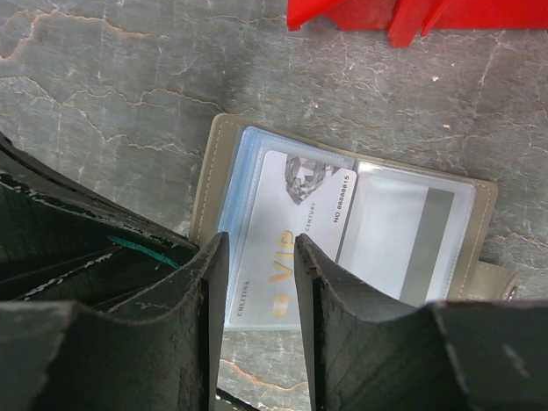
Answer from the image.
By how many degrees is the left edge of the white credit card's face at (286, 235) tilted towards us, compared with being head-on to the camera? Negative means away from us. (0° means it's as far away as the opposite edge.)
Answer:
28
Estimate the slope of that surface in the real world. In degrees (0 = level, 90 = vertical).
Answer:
35°
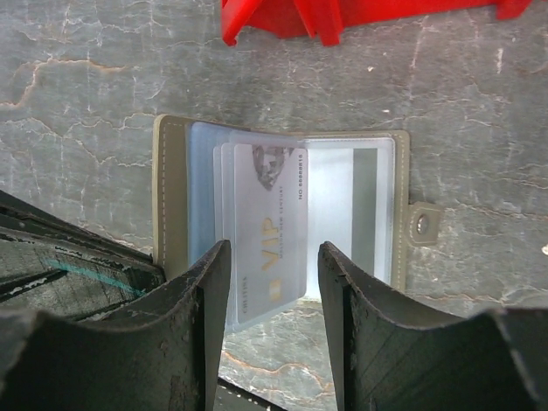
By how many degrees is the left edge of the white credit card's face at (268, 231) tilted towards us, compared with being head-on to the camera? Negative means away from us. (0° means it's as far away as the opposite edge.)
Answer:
54
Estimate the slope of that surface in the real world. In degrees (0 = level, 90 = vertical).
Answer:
71°
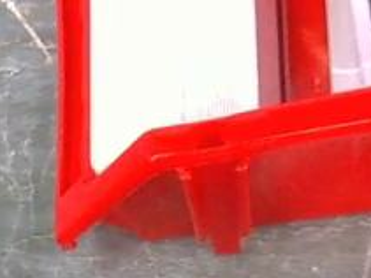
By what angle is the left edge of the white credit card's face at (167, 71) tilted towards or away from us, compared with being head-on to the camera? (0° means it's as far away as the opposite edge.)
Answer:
away from us by 7°
